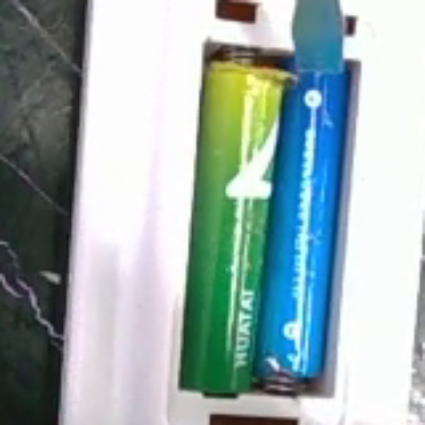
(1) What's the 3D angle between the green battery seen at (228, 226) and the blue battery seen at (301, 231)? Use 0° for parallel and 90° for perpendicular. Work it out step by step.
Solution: Ends: lower (211, 394); upper (246, 53)
Axis, upper to lower (right, down, forward): (-0.10, 0.99, -0.01)
Other ends: upper (313, 67); lower (290, 391)
Other axis, lower to upper: (0.06, -1.00, -0.02)
Result: 3 deg
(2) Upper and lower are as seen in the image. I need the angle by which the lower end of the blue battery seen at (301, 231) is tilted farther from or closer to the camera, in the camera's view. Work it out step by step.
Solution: Ends: lower (290, 391); upper (313, 67)
Axis, upper to lower (right, down, forward): (-0.06, 1.00, 0.02)
Result: farther from the camera by 2 deg
